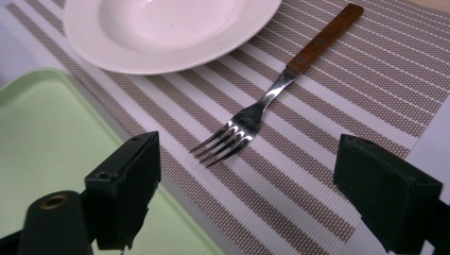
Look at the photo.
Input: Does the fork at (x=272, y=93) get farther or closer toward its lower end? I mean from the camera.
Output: closer
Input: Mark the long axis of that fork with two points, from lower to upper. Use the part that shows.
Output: (x=203, y=165) and (x=358, y=4)
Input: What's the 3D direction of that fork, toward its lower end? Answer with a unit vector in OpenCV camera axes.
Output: (-0.69, 0.71, -0.14)
